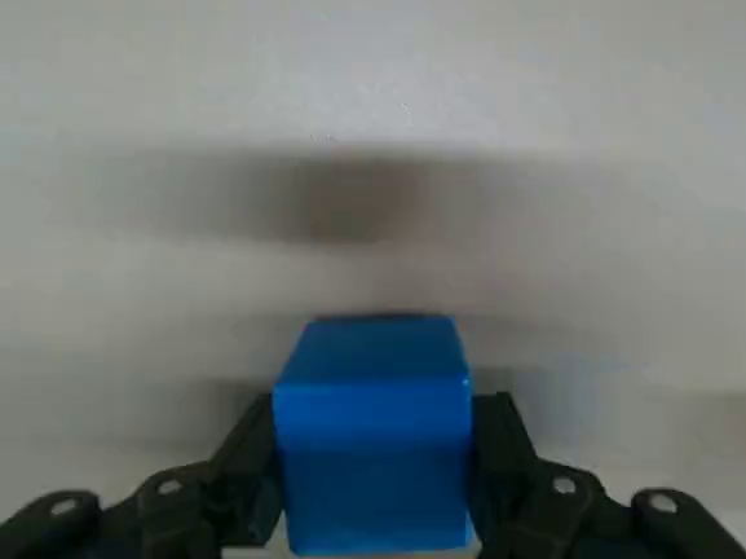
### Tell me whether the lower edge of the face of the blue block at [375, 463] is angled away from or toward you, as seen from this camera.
Away.

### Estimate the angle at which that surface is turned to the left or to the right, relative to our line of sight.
2 deg left.

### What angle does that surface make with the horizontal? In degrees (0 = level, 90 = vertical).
2 deg.

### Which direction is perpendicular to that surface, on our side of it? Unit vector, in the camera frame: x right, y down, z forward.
[-0.04, 0.22, -0.98]

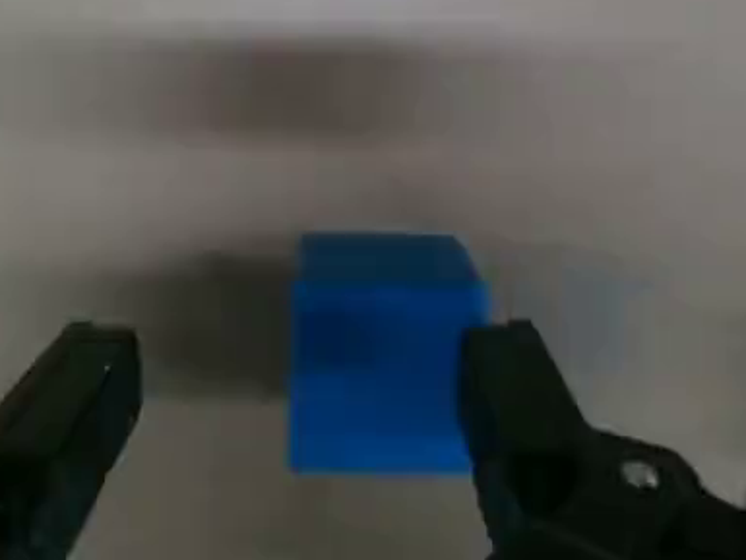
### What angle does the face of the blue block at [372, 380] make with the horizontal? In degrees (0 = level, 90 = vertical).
3 deg.

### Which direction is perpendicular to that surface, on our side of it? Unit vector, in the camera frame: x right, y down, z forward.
[0.05, 0.28, -0.96]

